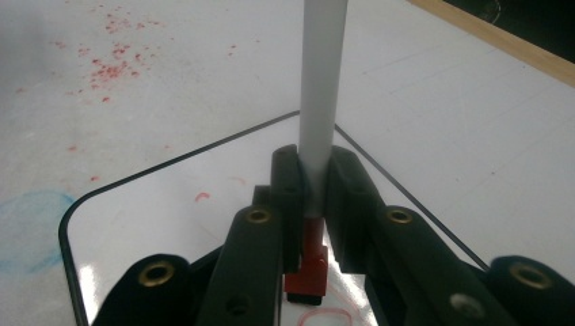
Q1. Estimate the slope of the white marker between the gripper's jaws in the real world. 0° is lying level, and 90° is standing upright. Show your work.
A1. Ends: upper 326,0; lower 312,217
Axis, lower to upper (right, down, forward): x=0.02, y=-0.90, z=-0.44
Up: x=0.08, y=-0.64, z=-0.77
Result: 66 degrees.

